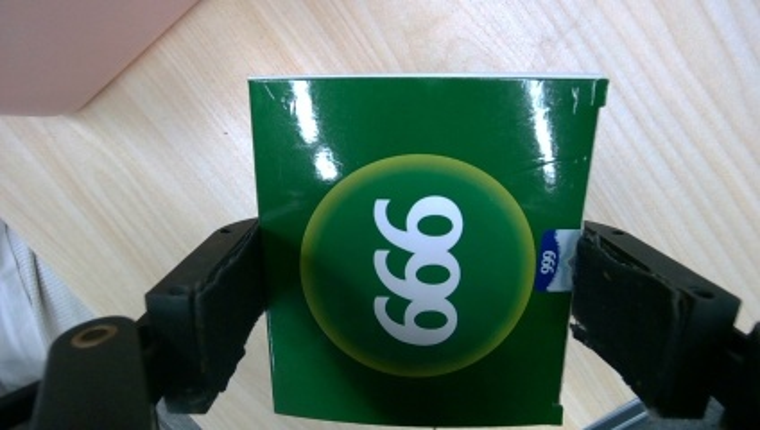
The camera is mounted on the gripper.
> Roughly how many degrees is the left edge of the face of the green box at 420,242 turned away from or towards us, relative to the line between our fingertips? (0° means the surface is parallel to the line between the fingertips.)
5 degrees away
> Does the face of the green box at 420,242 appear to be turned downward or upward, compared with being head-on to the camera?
down
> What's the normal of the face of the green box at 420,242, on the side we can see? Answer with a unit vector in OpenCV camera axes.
[-0.08, 0.23, -0.97]
